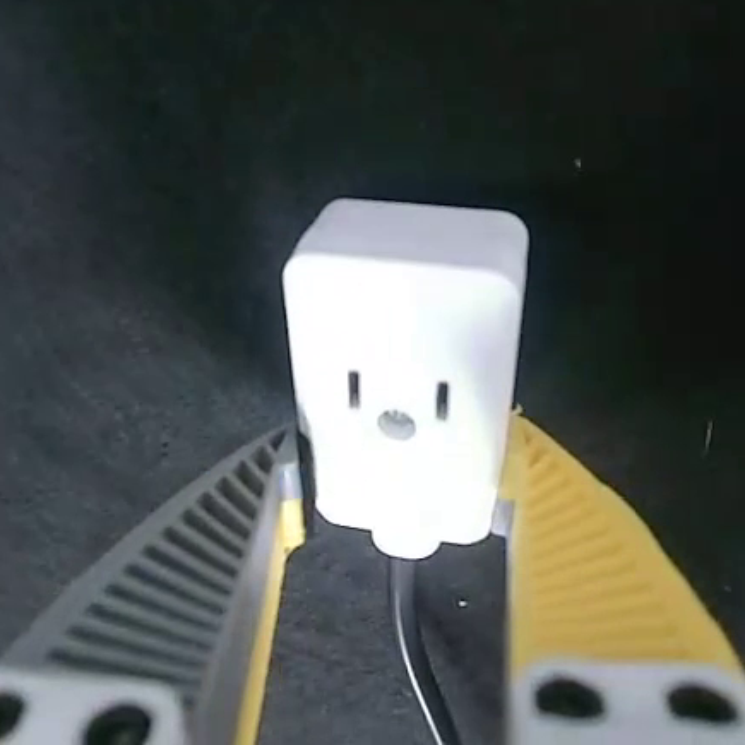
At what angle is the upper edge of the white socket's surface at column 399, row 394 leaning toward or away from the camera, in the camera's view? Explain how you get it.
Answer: Normal (right, down, forward): x=-0.15, y=0.64, z=-0.76
Result: toward by 41 degrees
